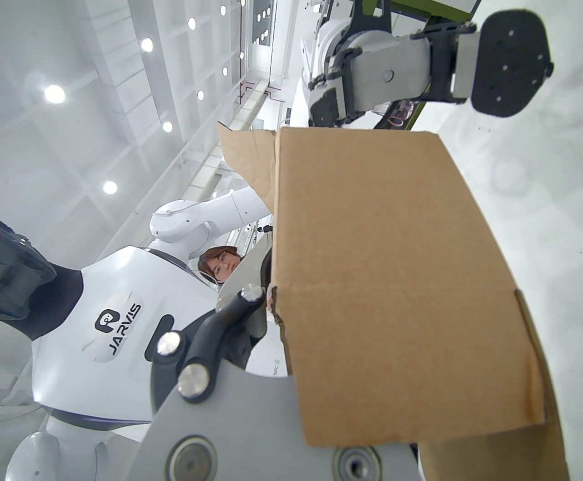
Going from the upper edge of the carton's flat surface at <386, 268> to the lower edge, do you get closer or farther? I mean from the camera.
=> closer
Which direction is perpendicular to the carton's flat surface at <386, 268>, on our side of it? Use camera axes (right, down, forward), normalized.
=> [0.03, -0.47, -0.88]
